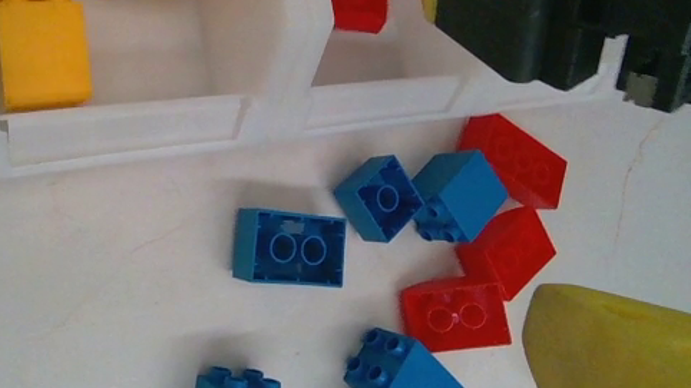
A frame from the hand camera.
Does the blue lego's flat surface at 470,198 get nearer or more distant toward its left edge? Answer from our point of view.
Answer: nearer
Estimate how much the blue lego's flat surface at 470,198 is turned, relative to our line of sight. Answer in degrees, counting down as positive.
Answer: -2
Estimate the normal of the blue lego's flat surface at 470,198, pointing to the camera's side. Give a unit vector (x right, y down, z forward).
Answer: x=0.58, y=-0.02, z=-0.82
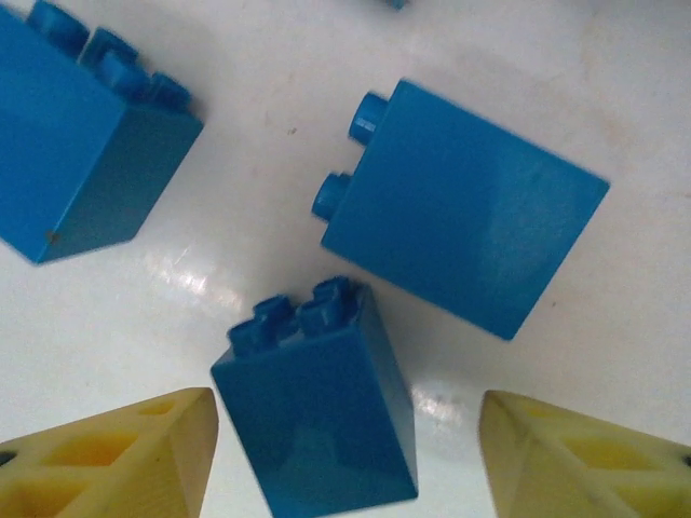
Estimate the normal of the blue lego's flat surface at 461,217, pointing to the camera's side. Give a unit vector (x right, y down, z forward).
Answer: x=-0.13, y=0.22, z=-0.97
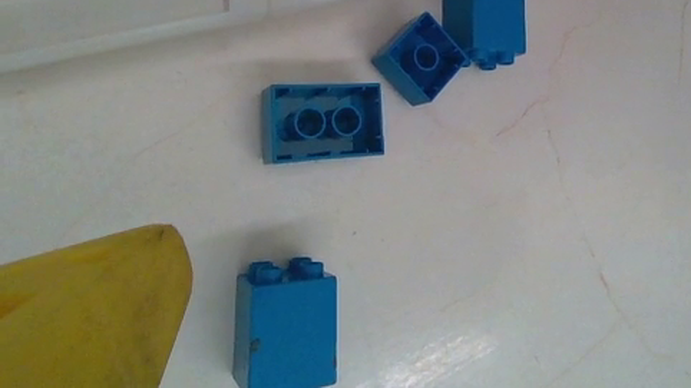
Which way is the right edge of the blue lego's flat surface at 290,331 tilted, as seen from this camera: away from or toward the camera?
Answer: away
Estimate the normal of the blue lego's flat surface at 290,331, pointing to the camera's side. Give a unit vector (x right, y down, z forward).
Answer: x=0.32, y=0.02, z=-0.95
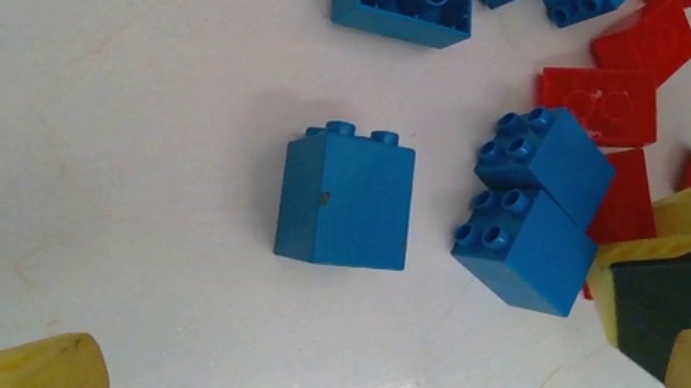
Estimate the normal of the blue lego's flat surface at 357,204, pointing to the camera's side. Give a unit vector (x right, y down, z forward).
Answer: x=0.44, y=-0.02, z=-0.90
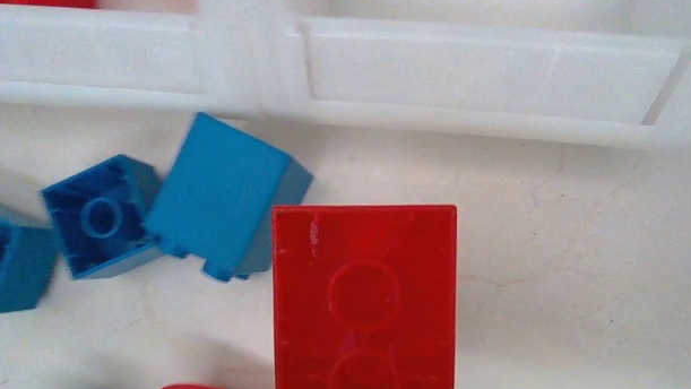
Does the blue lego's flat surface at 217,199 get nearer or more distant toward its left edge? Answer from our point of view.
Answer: more distant
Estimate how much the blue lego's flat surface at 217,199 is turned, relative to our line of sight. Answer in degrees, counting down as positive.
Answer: -7
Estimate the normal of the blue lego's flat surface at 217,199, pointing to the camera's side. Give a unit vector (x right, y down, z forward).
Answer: x=-0.14, y=-0.14, z=-0.98
